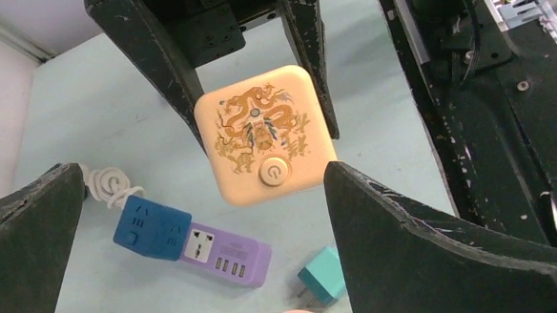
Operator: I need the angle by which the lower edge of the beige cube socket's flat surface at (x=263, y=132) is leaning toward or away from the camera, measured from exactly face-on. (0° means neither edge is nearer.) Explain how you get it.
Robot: Normal (right, down, forward): x=-0.02, y=0.12, z=-0.99
Result: Away by 4 degrees.
